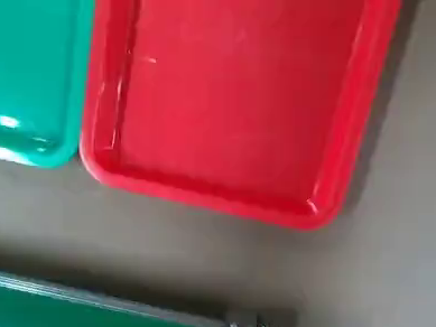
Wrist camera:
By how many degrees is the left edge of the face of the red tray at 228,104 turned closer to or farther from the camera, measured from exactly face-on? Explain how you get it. Normal (right, down, forward): [-0.10, 0.02, -0.99]
Result: farther from the camera by 4°
